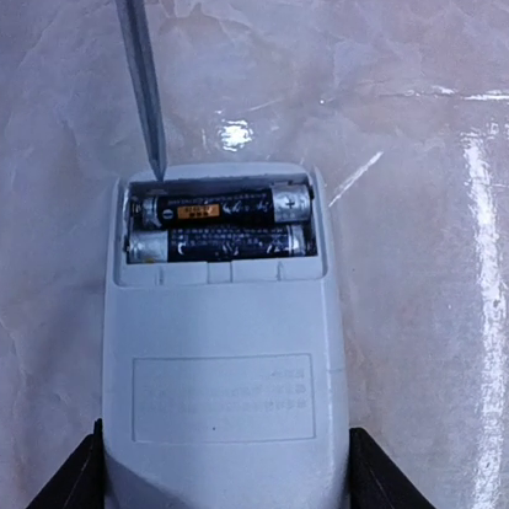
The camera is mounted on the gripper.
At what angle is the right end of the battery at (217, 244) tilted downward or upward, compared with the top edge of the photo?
Up by 2 deg.
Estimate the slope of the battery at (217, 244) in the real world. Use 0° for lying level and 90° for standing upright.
12 deg.
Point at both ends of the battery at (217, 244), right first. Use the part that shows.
(306, 240) and (127, 248)
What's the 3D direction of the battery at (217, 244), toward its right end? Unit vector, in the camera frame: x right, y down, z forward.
x=1.00, y=-0.04, z=0.06
